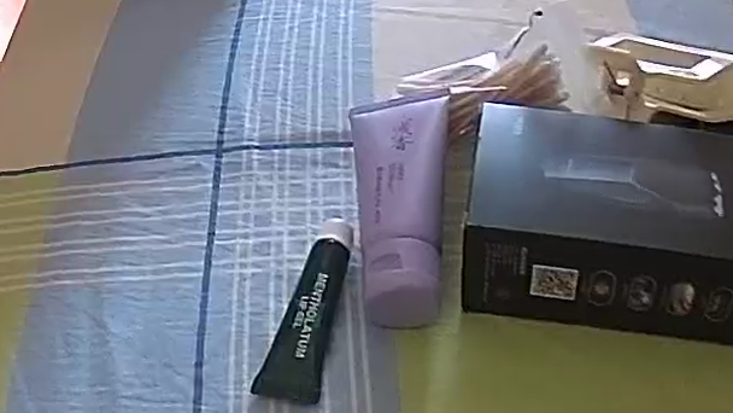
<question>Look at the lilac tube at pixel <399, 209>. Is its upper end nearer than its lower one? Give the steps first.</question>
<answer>Ends: upper <397, 92>; lower <400, 326>
Axis, lower to upper (right, down, forward): [0.02, -0.73, 0.69]
Result: nope</answer>
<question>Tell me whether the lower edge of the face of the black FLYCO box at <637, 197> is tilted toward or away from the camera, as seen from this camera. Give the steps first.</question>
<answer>Normal (right, down, forward): [-0.04, -0.75, -0.66]
Result: toward</answer>
